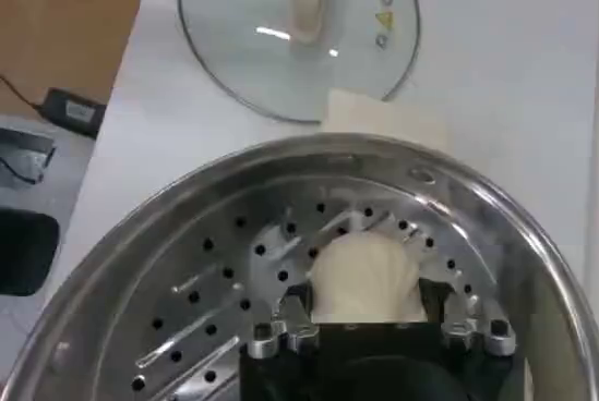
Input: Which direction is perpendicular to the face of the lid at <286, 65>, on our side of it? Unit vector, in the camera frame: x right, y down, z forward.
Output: (0.04, -0.13, -0.99)
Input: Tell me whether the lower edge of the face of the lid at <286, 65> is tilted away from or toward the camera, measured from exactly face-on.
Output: Toward.
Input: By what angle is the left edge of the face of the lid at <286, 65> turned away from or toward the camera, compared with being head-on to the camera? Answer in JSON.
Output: {"direction": "toward", "degrees": 1}
